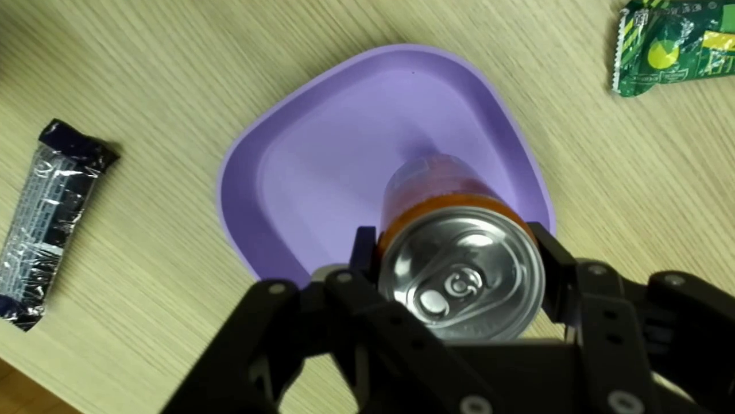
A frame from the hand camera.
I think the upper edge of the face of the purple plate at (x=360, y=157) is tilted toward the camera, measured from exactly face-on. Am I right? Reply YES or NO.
YES

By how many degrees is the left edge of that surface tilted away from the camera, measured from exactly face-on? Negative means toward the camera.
4

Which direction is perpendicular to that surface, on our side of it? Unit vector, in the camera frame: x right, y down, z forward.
[-0.06, 0.39, -0.92]

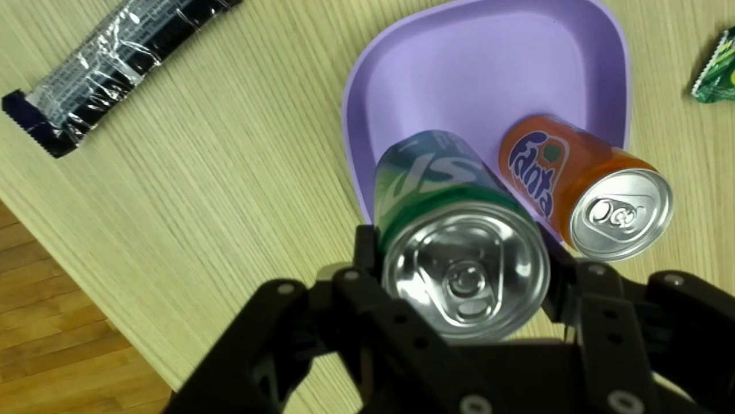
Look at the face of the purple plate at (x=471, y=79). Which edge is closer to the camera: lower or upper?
the upper edge

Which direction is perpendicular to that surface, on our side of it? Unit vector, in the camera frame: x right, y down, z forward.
[0.05, 0.44, -0.90]

